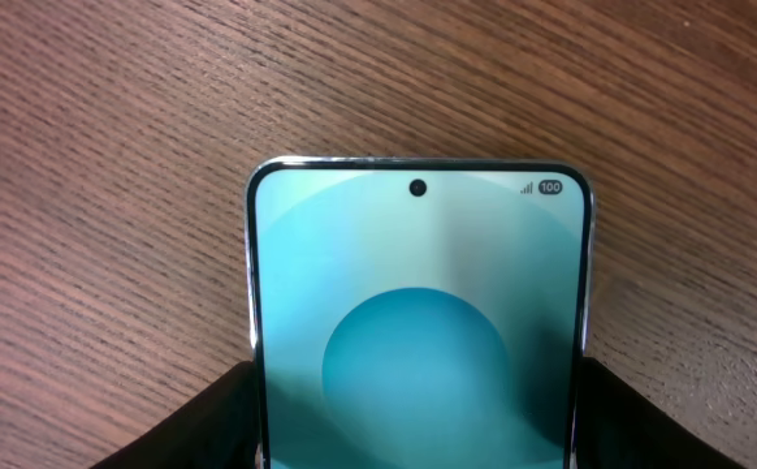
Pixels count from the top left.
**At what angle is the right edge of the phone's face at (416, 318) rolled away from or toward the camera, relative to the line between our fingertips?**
0°.

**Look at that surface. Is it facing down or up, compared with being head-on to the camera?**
Down.

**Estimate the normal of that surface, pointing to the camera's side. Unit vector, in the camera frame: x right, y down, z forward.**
x=-0.08, y=0.12, z=-0.99

